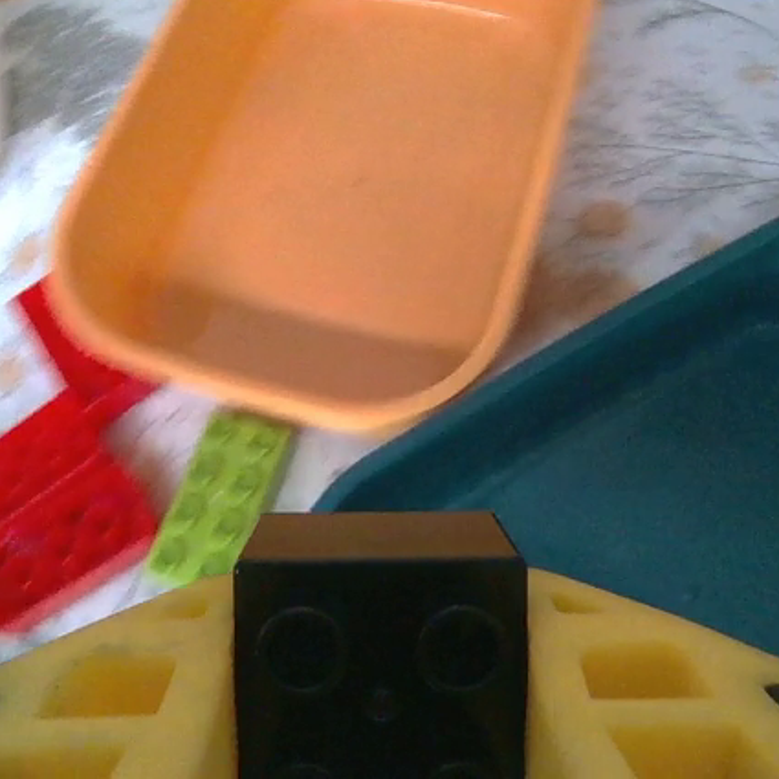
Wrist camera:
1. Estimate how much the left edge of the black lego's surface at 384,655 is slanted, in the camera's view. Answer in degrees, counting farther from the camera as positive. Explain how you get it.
Normal (right, down, forward): x=0.02, y=0.02, z=-1.00
Result: -1
